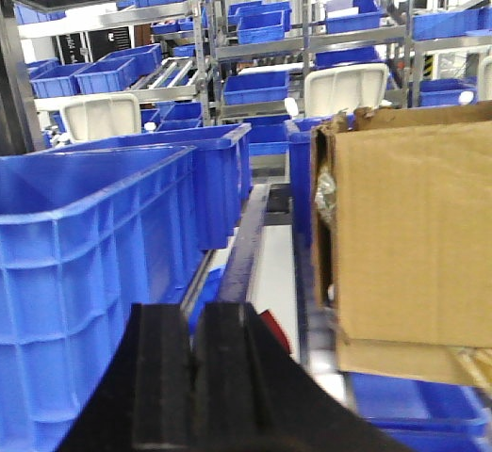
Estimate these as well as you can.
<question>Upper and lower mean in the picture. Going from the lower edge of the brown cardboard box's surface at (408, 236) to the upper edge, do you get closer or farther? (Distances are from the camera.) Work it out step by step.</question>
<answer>Normal (right, down, forward): (-0.19, 0.23, -0.95)
Result: closer</answer>
